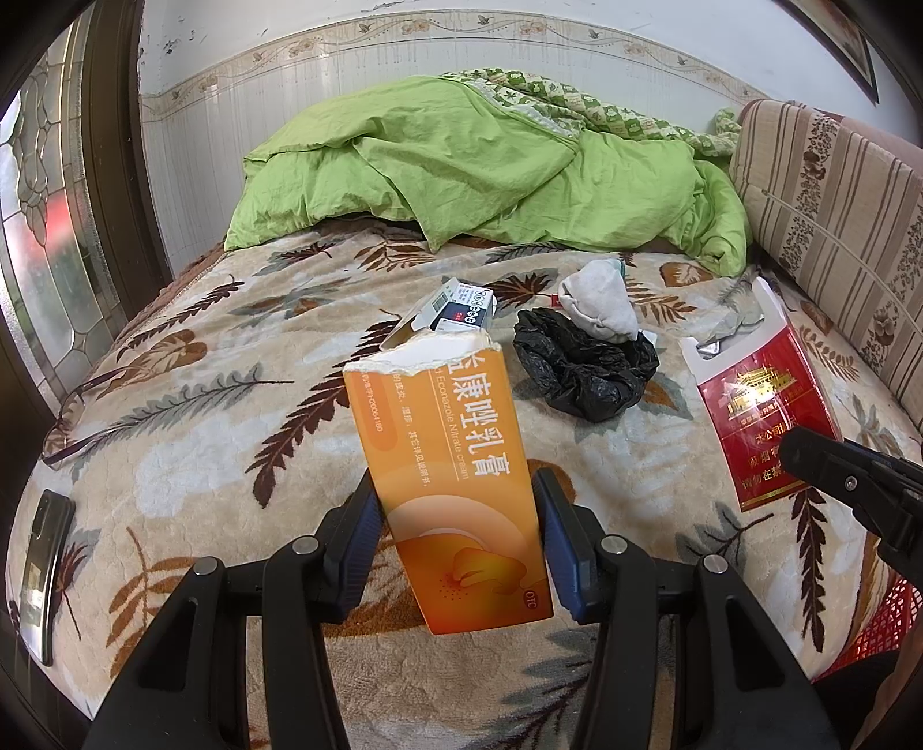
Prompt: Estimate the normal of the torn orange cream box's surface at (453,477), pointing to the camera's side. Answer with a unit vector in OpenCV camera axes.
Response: (-0.12, 0.11, -0.99)

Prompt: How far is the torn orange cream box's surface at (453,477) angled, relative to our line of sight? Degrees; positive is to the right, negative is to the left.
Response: -9

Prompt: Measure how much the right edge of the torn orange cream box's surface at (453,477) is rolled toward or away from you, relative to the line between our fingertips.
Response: Toward by 8 deg.

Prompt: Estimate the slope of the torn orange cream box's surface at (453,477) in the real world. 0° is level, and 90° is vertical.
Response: 59 deg.

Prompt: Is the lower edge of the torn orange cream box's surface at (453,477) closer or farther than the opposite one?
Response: Farther.

